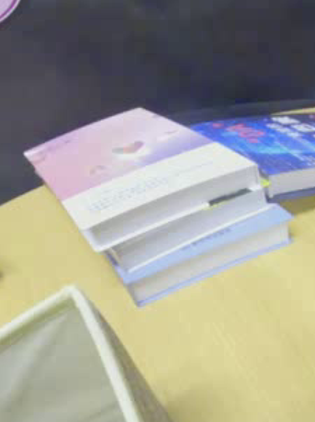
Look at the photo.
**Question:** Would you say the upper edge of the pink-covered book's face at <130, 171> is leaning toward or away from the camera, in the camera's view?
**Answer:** away

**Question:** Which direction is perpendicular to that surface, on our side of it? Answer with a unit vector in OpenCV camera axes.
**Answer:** x=-0.27, y=-0.78, z=-0.56

